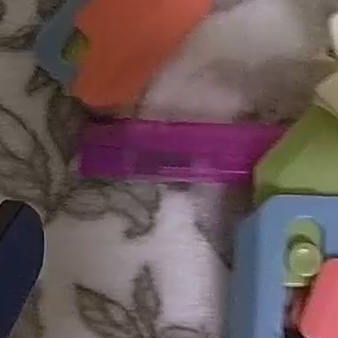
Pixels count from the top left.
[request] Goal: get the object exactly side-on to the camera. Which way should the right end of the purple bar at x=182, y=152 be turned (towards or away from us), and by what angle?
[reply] Turn it away from us by 3 degrees
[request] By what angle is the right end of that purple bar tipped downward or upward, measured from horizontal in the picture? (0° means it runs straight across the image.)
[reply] Up by 1 degree
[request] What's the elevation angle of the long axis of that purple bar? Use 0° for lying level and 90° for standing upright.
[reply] 2 degrees
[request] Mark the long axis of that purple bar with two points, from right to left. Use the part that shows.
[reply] x=286, y=149 and x=78, y=152
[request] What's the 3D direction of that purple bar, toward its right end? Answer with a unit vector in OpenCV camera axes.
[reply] x=1.00, y=-0.01, z=-0.08
